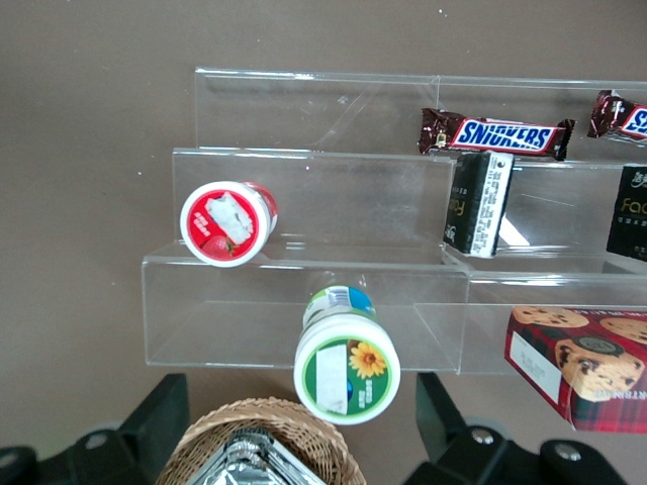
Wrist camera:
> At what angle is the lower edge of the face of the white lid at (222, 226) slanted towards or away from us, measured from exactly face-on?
away by 8°
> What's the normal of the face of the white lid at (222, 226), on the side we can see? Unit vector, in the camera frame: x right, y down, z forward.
[0.03, 0.17, -0.99]
